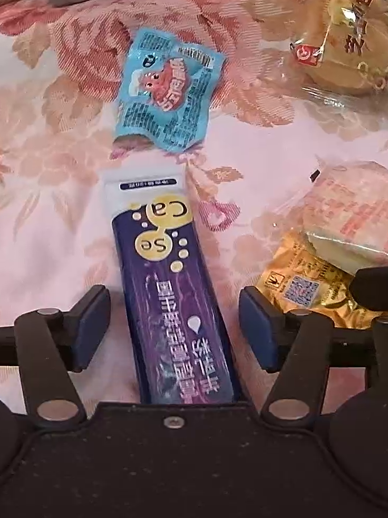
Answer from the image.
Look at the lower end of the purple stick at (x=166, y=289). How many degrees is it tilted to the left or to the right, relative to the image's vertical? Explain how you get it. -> Ends: lower (x=193, y=413); upper (x=141, y=165)
Result: Right by 12 degrees
